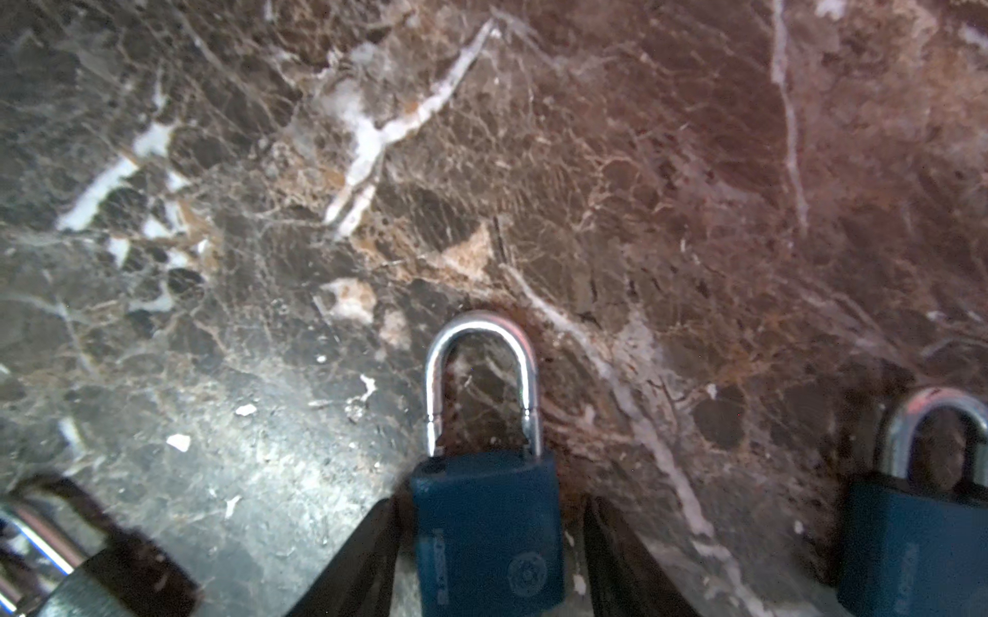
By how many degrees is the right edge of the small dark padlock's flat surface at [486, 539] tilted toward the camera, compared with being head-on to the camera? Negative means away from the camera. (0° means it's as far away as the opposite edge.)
-3

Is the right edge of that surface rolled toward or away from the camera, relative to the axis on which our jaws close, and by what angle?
3 degrees away.

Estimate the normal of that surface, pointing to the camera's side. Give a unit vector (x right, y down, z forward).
[0.07, -0.01, -1.00]

